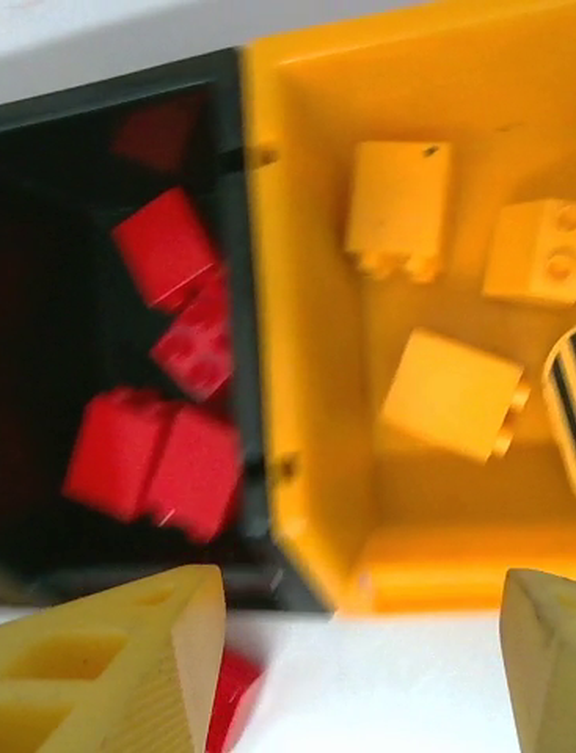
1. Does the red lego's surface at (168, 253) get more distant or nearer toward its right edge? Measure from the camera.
nearer
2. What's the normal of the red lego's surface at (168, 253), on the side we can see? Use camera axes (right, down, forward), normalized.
x=-0.37, y=-0.03, z=-0.93
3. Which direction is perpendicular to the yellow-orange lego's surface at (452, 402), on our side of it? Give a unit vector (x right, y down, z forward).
x=-0.35, y=-0.04, z=-0.93
